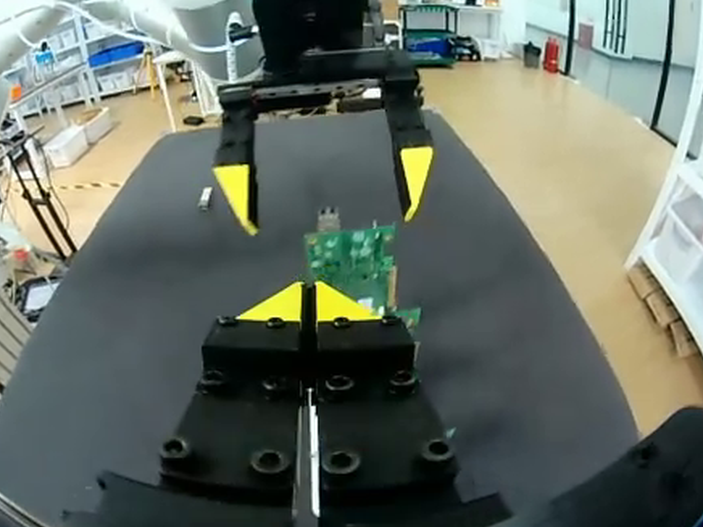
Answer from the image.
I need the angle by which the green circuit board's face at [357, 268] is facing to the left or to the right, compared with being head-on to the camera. to the right by 11°
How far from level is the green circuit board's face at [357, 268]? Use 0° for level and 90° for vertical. 87°
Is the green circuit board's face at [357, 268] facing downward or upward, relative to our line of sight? downward
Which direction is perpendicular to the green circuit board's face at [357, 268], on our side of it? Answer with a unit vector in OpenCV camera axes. [0.13, 0.69, -0.71]
